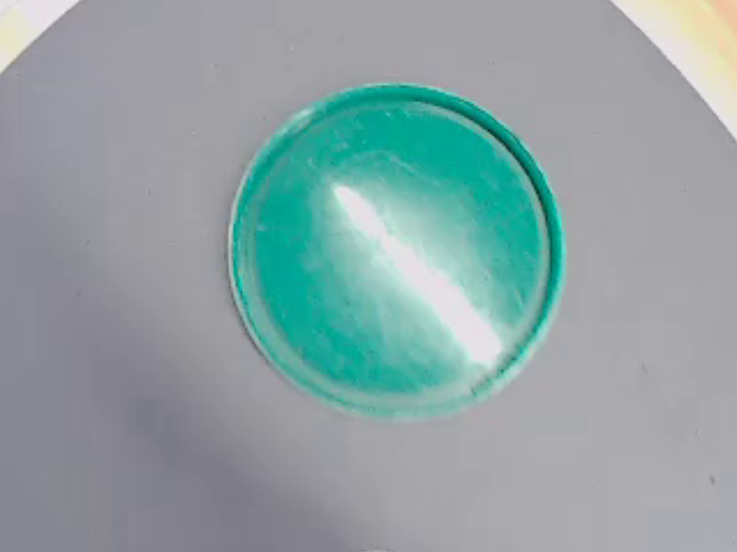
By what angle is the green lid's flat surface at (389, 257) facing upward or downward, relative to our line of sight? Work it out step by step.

Normal (right, down, forward): [0.05, -0.14, -0.99]
Result: up by 10°

